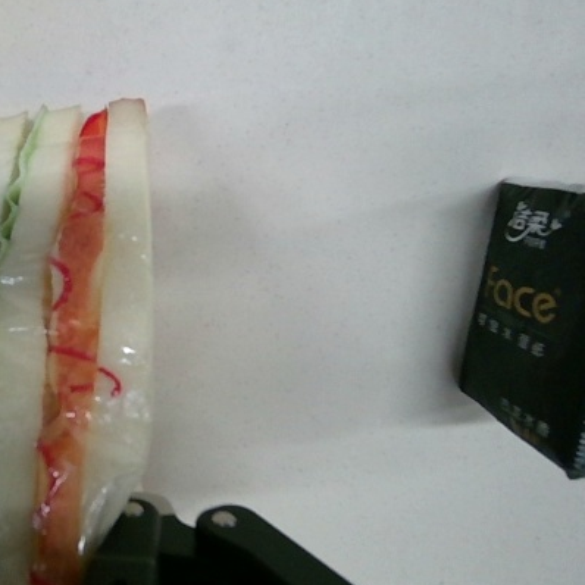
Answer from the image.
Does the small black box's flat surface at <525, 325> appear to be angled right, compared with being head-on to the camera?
nope
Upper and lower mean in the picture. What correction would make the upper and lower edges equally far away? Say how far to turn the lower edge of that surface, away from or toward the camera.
turn it away from the camera by 5°
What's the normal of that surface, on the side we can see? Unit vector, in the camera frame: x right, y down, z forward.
(-0.96, -0.07, -0.28)
